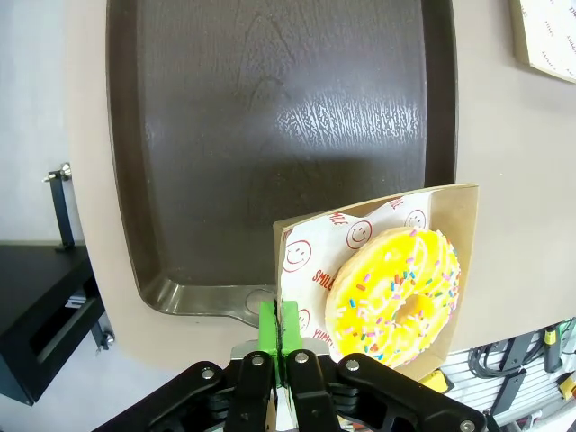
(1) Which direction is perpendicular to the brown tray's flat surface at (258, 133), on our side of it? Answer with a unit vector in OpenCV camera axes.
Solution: (0.01, 0.31, -0.95)
